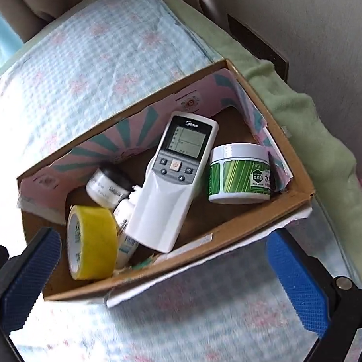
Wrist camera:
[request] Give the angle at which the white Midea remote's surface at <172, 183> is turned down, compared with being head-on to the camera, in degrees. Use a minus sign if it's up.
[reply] -8
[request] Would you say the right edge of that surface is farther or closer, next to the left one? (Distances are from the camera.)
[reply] closer
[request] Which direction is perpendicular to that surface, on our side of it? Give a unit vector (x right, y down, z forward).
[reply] x=-0.22, y=-0.14, z=-0.97
